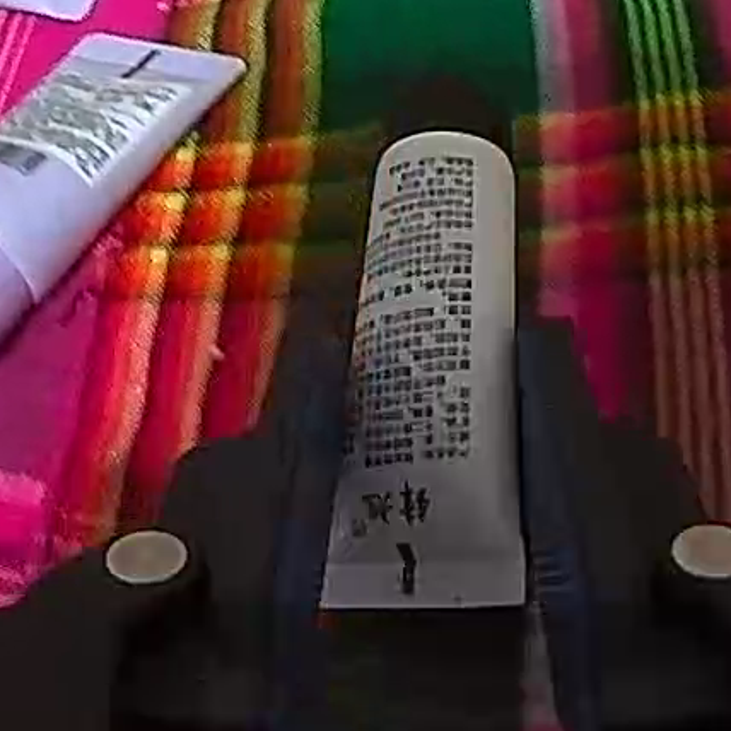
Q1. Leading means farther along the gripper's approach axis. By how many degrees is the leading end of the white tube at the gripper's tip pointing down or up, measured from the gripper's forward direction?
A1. 36° up

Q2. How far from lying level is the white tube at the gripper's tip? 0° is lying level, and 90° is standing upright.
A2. 0°

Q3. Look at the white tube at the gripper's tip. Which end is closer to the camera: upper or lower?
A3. the lower end

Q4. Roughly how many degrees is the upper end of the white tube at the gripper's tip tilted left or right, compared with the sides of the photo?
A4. 3° right

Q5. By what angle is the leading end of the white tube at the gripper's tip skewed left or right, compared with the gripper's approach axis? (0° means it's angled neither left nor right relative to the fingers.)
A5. 4° right

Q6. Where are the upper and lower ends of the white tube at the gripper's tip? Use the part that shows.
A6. (445, 130) and (418, 613)

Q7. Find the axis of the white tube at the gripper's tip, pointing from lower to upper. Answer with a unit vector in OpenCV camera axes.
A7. [0.08, -0.91, 0.40]

